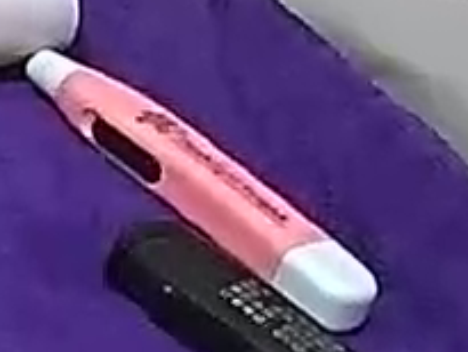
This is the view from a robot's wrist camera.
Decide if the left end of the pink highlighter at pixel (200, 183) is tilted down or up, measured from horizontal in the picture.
Up.

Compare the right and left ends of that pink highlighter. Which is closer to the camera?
The right end.

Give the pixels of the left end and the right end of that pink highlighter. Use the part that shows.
(25, 58) and (365, 319)

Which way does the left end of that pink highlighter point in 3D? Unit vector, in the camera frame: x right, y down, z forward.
(-0.69, -0.53, 0.49)

